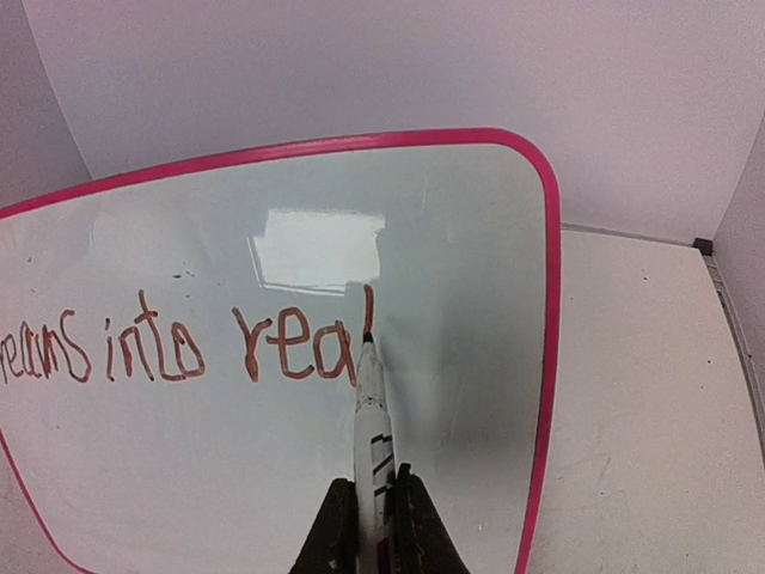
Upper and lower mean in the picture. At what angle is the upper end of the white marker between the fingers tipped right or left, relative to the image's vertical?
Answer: left by 1 deg
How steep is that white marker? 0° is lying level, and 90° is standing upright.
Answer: 20 deg
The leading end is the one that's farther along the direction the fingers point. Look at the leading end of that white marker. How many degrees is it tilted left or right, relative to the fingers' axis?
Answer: left by 1 deg
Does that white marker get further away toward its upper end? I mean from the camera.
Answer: yes
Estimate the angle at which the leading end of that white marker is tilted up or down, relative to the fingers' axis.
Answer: down by 1 deg
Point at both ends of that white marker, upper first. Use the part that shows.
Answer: [370, 332] and [376, 573]
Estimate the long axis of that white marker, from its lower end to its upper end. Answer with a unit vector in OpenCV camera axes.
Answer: [-0.04, -0.43, 0.90]
